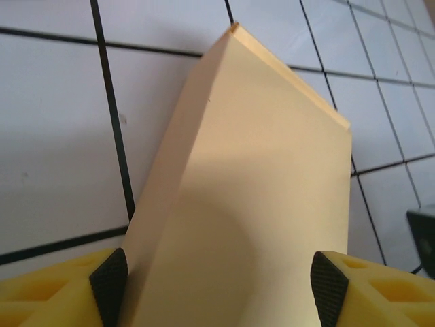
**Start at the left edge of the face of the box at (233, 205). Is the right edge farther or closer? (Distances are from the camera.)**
farther

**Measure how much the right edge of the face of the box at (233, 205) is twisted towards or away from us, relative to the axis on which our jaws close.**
away by 35 deg

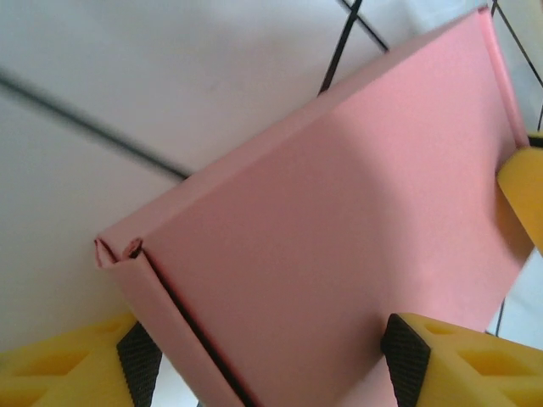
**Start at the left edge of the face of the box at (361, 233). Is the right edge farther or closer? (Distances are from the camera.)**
farther

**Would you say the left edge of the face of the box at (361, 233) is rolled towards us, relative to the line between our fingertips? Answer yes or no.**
yes

